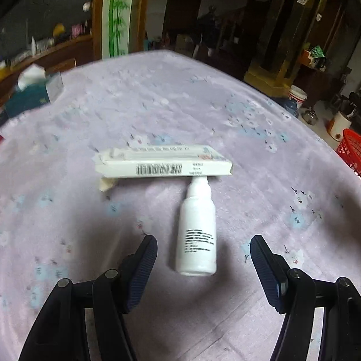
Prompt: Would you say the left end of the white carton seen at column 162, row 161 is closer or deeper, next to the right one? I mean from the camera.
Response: closer

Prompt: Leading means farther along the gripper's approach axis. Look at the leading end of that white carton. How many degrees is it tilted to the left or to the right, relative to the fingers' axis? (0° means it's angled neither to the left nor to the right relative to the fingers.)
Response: 68 deg to the right

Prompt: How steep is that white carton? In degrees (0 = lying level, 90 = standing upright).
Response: 7 deg

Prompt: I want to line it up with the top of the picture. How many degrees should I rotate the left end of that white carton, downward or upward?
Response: turn it 2 deg upward

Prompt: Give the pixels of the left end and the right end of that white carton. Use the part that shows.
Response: column 93, row 165 and column 232, row 161

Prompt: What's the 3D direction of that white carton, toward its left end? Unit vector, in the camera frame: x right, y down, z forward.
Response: (-0.97, 0.05, -0.25)

